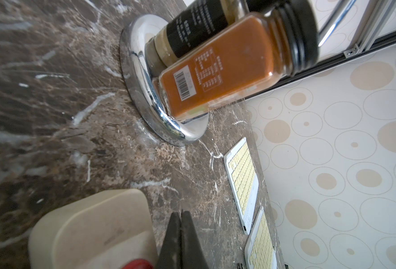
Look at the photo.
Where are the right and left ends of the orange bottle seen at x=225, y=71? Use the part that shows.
x=316, y=25 and x=164, y=101

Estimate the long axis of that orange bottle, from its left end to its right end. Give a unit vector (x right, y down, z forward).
[0.88, -0.26, -0.39]

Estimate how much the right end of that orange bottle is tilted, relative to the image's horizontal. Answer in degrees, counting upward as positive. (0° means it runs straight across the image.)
27

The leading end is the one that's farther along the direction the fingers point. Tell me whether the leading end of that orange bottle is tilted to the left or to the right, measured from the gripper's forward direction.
To the left

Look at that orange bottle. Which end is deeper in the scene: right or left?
The left end

